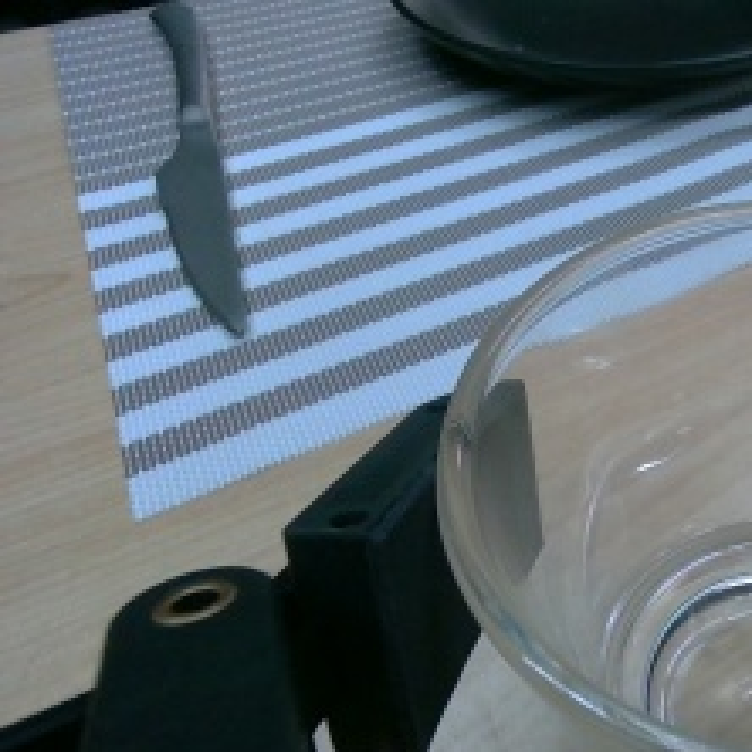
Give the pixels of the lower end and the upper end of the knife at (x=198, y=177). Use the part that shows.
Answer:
(x=213, y=334) and (x=181, y=2)
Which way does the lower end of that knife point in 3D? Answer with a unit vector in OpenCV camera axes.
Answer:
(0.16, 0.71, -0.68)
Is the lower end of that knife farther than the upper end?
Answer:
No.
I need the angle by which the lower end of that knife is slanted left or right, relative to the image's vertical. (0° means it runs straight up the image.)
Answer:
Right by 6°.
